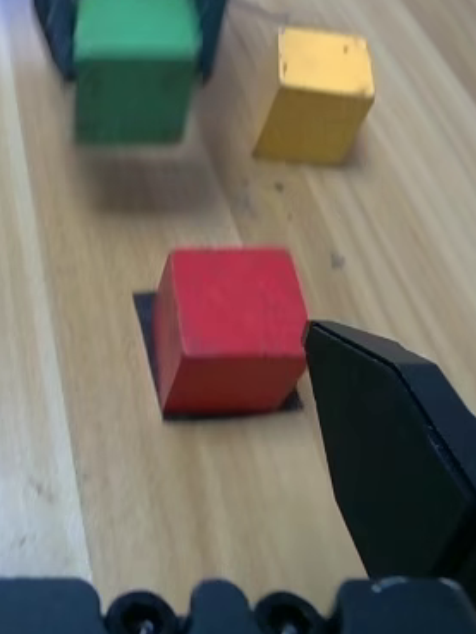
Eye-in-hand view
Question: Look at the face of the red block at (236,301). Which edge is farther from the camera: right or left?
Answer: the right edge

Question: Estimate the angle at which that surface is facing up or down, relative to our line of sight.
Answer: up by 36 degrees

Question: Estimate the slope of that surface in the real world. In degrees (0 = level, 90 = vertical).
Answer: 2 degrees

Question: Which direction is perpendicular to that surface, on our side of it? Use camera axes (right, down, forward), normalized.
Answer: [0.27, -0.55, -0.79]

